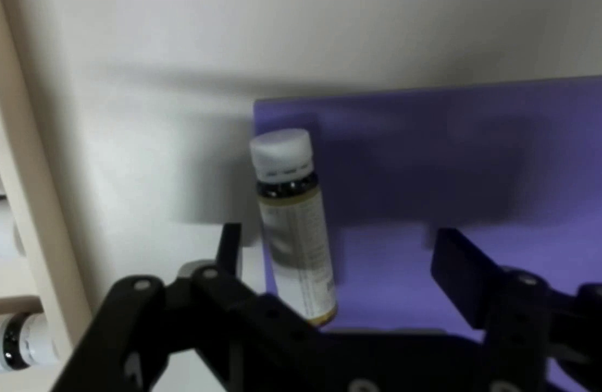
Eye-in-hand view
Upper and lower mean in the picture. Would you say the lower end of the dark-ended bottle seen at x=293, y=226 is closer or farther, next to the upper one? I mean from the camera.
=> Farther
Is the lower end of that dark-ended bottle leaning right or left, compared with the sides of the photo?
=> Right
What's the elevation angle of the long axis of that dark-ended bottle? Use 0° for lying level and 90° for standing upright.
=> 4 degrees
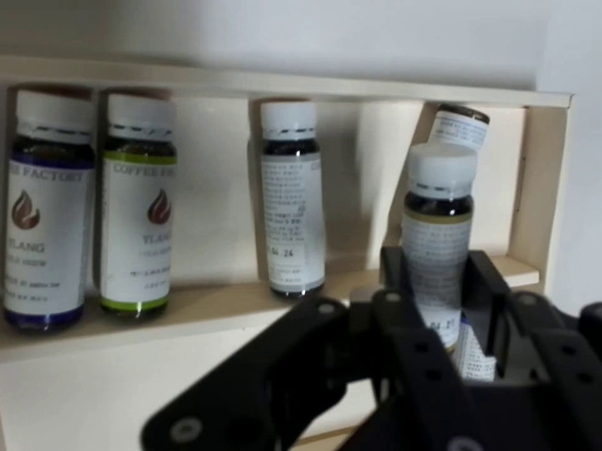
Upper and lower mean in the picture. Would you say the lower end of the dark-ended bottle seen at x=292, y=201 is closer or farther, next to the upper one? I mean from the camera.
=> Farther
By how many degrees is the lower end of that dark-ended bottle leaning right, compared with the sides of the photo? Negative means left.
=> 3
